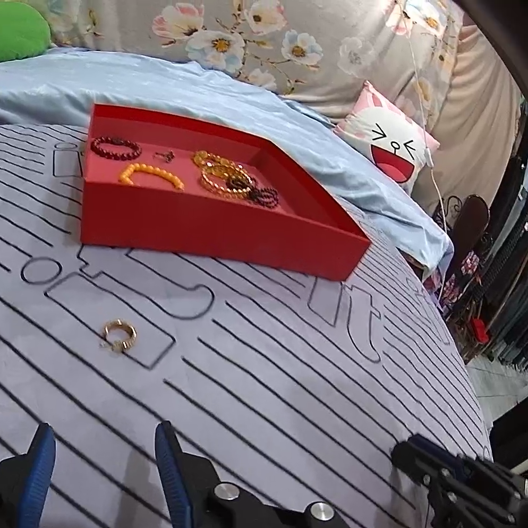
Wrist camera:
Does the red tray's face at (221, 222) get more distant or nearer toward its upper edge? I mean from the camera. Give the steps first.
Normal (right, down, forward): [0.31, 0.68, -0.67]
Result: Nearer.
